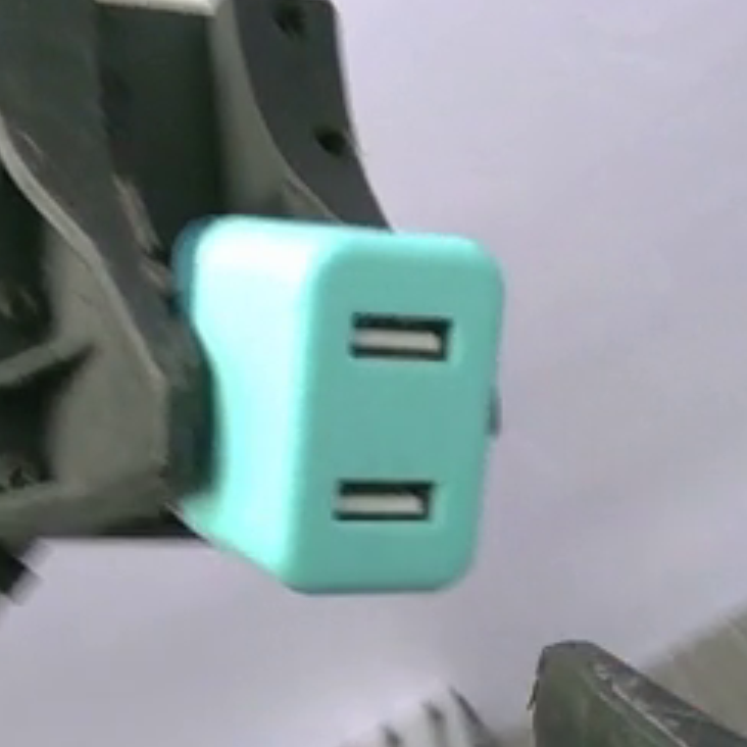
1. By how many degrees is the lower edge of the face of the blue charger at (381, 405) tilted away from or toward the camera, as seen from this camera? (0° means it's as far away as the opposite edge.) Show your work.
Normal (right, down, forward): [0.36, 0.08, -0.93]
Result: Away by 6°.
